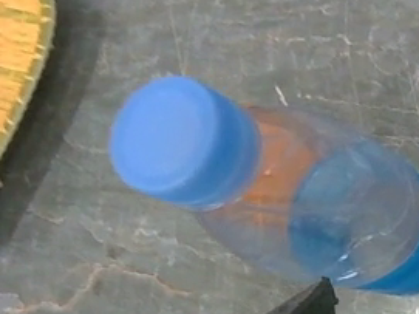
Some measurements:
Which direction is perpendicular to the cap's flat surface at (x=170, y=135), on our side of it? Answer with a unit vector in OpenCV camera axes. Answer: x=-0.58, y=-0.27, z=-0.77
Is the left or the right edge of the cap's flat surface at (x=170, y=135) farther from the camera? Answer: left
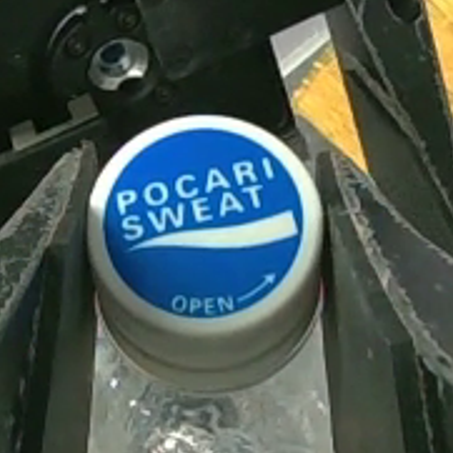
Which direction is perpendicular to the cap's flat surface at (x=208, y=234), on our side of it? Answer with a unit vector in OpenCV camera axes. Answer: x=0.03, y=-0.31, z=-0.95
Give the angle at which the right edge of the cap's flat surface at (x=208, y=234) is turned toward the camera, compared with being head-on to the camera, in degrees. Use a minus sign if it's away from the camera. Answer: -1
